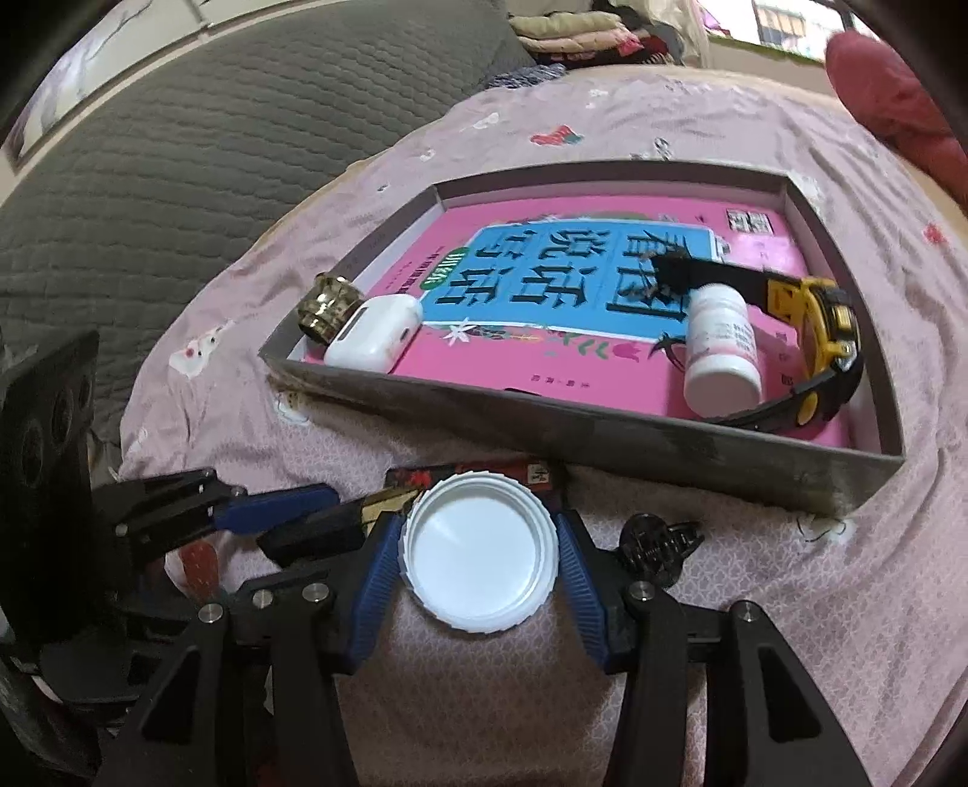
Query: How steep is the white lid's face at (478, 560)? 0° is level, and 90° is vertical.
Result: 19 degrees
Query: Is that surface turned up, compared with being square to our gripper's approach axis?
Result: Yes
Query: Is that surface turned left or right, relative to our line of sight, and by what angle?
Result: 2 degrees left
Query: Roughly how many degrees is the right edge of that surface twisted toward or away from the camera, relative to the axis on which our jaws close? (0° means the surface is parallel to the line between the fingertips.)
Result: 1 degree toward the camera
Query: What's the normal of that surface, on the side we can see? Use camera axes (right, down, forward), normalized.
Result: (-0.01, -0.50, -0.87)
